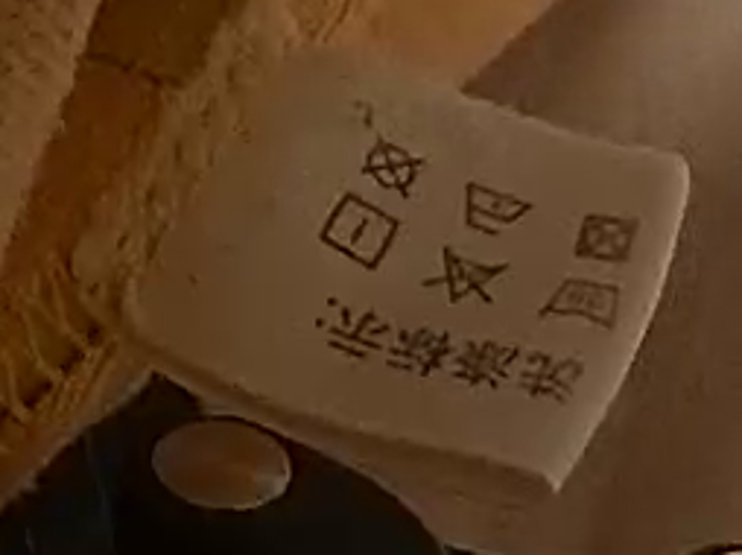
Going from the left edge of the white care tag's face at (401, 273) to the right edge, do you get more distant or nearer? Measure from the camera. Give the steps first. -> Normal (right, down, forward): (0.30, 0.00, -0.95)
Result: More distant
